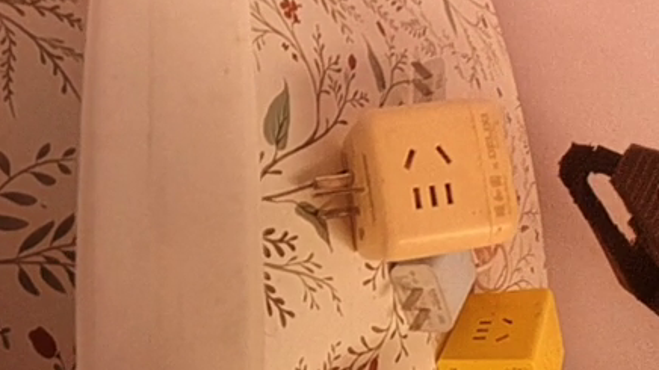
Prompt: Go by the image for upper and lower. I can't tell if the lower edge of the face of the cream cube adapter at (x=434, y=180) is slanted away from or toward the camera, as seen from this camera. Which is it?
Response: toward the camera

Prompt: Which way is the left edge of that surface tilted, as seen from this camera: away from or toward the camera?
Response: toward the camera

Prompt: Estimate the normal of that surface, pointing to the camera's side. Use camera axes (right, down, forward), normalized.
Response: [0.13, -0.13, -0.98]

